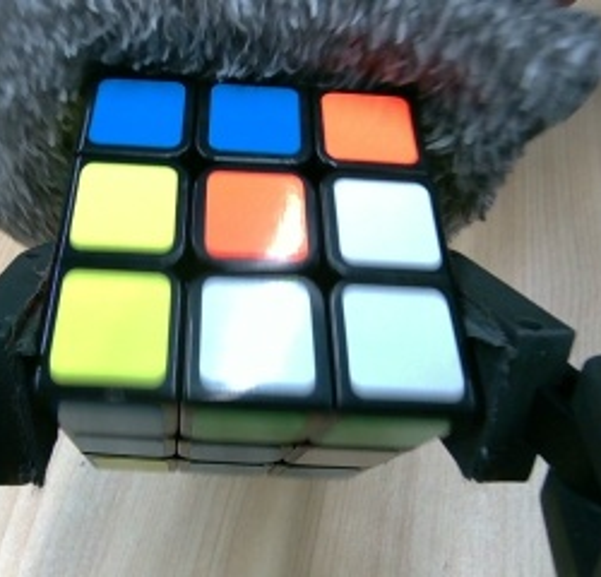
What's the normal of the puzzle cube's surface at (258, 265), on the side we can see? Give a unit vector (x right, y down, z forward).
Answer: x=0.21, y=-0.41, z=-0.89
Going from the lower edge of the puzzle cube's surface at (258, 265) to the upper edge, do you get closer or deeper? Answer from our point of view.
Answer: deeper
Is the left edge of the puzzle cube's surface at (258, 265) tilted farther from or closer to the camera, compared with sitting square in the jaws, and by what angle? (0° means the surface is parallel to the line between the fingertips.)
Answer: closer by 2 degrees
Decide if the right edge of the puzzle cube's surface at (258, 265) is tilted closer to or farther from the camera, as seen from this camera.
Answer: farther
